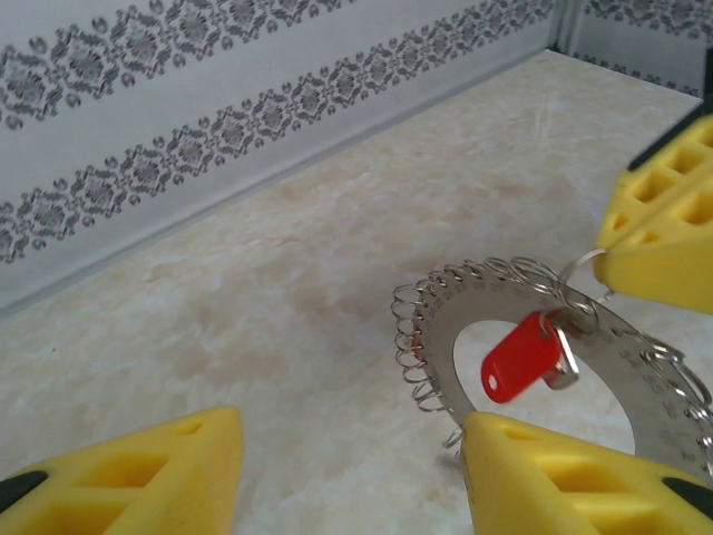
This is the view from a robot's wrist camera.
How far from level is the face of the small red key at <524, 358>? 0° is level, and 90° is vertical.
69°.
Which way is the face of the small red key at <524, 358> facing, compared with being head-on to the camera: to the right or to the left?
Left.
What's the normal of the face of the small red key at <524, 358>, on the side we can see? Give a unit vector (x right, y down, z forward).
x=-0.89, y=0.11, z=-0.44
